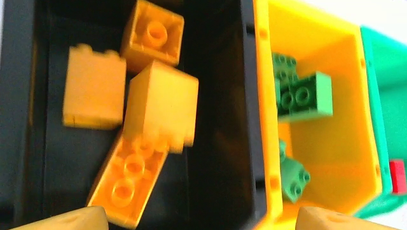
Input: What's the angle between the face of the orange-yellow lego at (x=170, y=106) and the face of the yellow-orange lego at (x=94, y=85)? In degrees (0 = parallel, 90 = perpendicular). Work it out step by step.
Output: Normal (right, down, forward): x=0.52, y=-0.15, z=-0.84
Other normal: x=0.50, y=-0.15, z=-0.85
Result: 1°
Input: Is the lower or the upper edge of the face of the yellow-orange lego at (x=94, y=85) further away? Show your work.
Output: Normal (right, down, forward): x=0.50, y=-0.15, z=-0.85
Result: the upper edge
